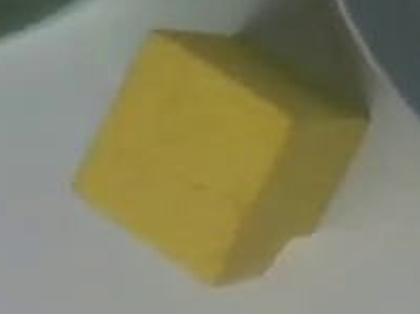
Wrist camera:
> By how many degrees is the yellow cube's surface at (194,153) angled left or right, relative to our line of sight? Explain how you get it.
Normal (right, down, forward): [-0.46, 0.01, -0.89]
Result: 28° left
